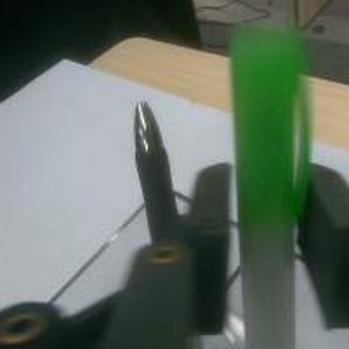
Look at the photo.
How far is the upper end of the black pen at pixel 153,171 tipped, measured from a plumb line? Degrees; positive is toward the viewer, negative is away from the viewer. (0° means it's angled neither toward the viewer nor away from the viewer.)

-26

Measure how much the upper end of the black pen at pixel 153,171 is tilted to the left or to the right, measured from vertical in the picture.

10° left

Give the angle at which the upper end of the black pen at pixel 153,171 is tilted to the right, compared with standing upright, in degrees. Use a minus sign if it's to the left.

16

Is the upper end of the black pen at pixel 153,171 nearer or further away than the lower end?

Nearer

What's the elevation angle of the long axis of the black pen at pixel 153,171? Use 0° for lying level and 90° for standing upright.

60°

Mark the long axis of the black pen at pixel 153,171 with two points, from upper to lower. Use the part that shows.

142,103 and 165,239

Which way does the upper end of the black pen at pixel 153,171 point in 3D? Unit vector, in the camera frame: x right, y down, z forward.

[-0.15, -0.94, -0.31]

